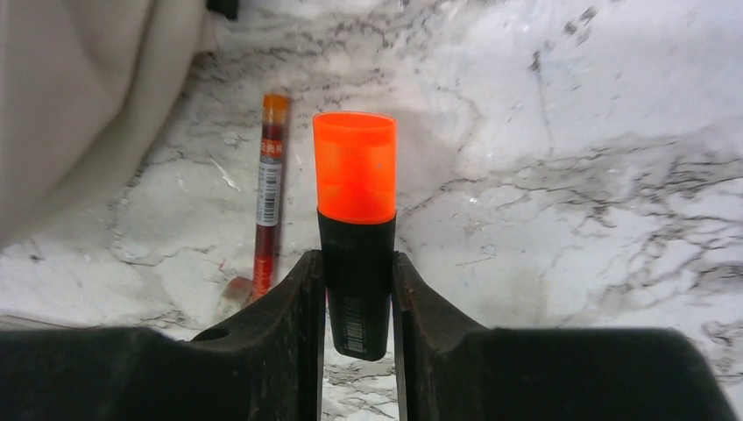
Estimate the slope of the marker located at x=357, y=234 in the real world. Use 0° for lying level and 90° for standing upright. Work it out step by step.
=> Ends: upper x=354, y=111; lower x=360, y=360
Axis, lower to upper (right, down, forward): (0.00, -0.88, -0.47)
Up: (-0.08, 0.37, -0.92)
Result: 6 degrees
